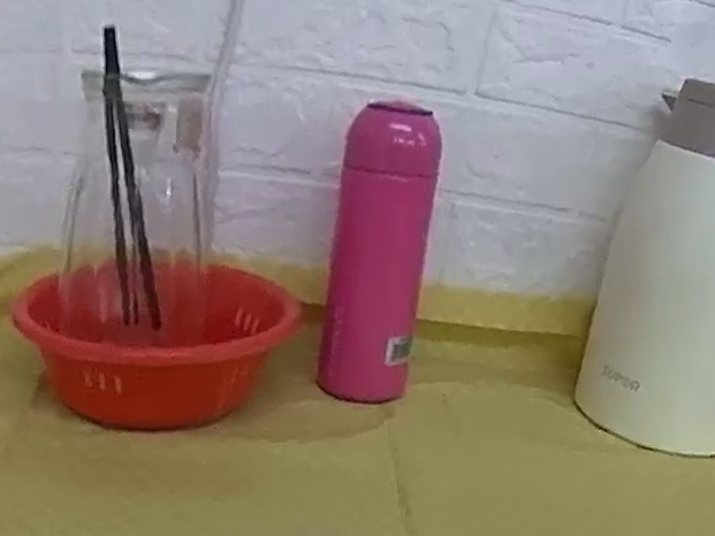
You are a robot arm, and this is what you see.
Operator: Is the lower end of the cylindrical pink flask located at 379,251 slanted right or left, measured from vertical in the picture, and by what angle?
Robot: 7° left
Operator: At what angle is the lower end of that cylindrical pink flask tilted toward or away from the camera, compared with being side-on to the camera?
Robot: 12° away
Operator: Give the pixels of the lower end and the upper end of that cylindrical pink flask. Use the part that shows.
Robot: 361,402 and 399,100
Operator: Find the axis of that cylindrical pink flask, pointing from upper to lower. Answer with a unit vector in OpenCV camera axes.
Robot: (-0.11, 0.97, 0.23)
